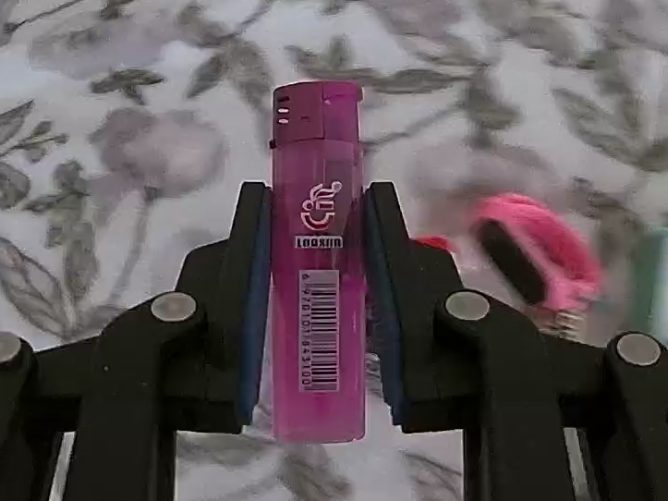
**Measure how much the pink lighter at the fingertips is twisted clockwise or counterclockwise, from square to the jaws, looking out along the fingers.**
0 deg.

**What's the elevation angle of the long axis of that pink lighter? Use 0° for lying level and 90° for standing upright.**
6 deg.

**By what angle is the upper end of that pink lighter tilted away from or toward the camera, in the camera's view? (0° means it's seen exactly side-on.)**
2 deg away from the camera.

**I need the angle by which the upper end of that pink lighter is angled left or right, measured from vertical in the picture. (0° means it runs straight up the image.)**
0 deg.

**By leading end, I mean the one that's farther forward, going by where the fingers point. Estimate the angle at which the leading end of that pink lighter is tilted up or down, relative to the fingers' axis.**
52 deg up.

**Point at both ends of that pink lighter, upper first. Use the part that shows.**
(315, 81) and (317, 442)

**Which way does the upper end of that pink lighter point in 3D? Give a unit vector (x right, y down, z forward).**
[-0.01, -1.00, 0.05]

